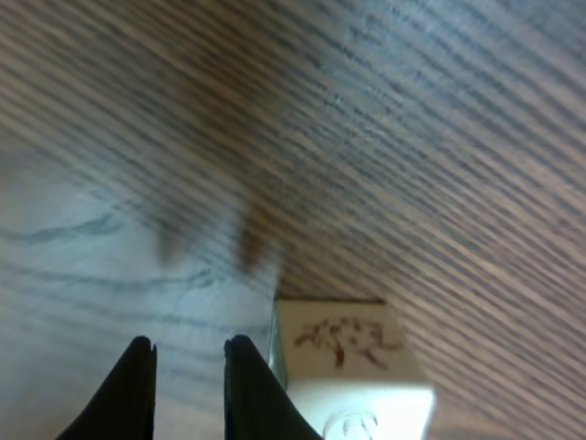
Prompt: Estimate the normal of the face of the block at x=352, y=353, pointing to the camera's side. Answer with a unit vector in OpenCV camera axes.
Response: x=0.08, y=-0.90, z=-0.43

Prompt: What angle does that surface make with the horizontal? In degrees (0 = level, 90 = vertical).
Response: 90°

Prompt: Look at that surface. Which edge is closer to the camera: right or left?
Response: The left edge

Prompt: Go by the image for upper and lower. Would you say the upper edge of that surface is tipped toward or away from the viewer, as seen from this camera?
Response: Away from the viewer

